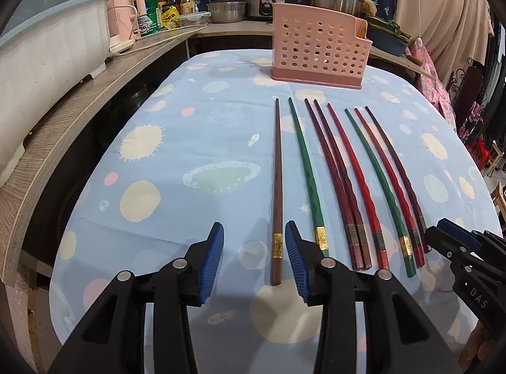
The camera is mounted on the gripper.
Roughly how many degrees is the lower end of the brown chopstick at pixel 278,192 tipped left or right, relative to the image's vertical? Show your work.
Ends: lower 275,286; upper 276,98
Result: 0 degrees
